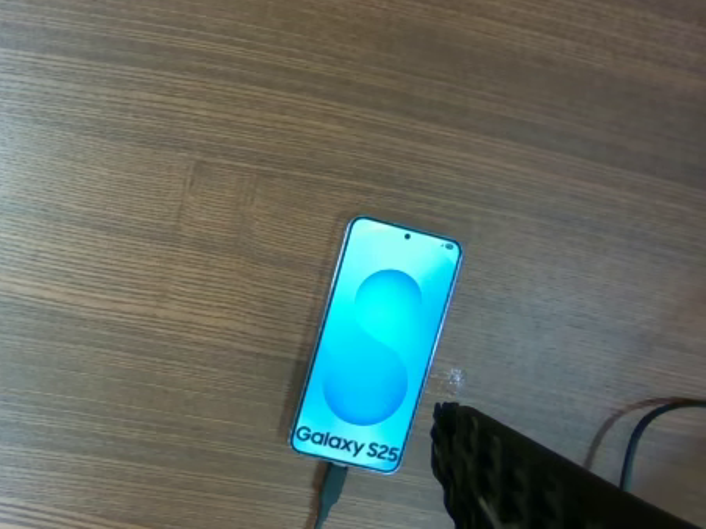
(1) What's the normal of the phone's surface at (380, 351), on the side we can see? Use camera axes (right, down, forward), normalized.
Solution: x=0.30, y=0.08, z=-0.95
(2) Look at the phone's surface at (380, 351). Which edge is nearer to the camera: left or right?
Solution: the left edge
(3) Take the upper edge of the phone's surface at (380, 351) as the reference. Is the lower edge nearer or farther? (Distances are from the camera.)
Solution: farther
